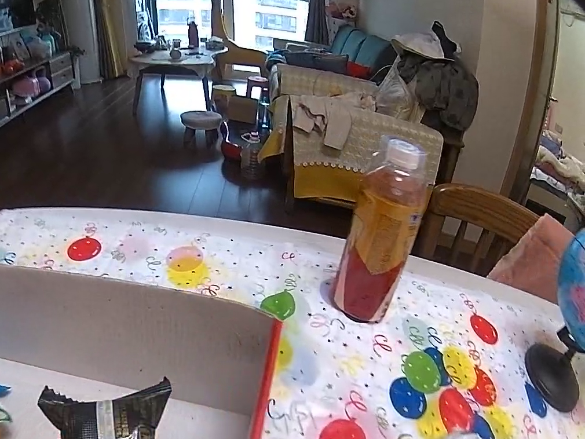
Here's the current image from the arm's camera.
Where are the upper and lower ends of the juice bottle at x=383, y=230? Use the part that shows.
x=406, y=141 and x=352, y=318
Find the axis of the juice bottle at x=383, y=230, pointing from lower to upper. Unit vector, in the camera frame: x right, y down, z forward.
x=0.22, y=-0.91, z=-0.36
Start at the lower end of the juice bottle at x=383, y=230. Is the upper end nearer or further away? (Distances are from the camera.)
Nearer
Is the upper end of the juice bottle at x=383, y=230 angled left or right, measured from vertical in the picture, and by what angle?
Right by 17 degrees
